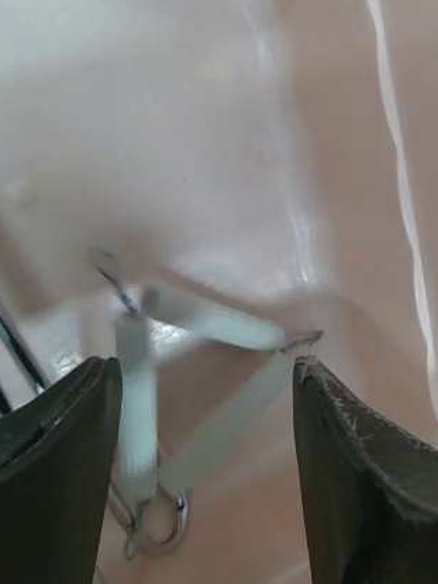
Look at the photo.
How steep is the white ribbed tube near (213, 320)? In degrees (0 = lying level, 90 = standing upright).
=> 7°
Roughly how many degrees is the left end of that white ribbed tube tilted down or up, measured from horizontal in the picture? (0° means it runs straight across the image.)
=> Up by 19°
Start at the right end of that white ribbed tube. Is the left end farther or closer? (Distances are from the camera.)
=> Closer
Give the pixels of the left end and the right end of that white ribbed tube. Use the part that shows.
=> (141, 296) and (284, 344)
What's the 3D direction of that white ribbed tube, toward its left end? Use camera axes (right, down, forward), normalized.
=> [-0.88, -0.31, -0.36]
